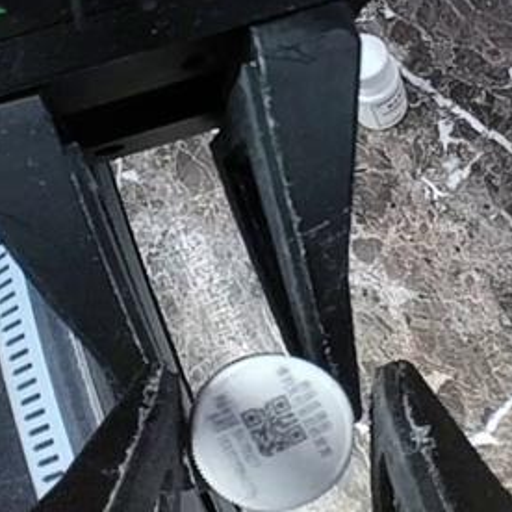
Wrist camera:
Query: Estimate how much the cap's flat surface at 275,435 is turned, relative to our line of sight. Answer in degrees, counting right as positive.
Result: 4
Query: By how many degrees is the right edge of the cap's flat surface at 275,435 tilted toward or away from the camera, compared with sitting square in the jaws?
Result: away by 5°
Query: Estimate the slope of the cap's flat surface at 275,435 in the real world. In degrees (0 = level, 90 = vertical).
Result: 23°
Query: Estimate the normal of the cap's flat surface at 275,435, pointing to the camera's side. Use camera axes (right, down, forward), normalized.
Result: [0.04, -0.26, -0.97]
